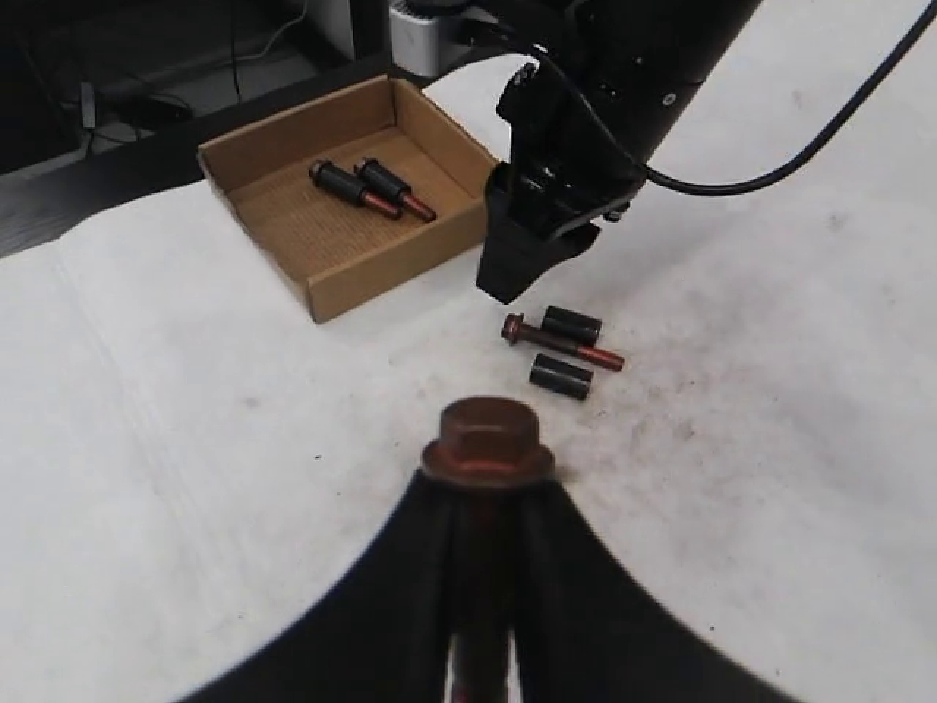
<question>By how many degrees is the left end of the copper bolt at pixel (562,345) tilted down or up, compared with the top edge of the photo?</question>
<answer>up by 18°</answer>
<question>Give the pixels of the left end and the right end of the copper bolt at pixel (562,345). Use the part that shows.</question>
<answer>(503,325) and (623,365)</answer>
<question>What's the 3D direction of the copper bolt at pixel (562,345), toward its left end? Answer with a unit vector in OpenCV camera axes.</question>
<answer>x=-0.94, y=-0.32, z=0.12</answer>
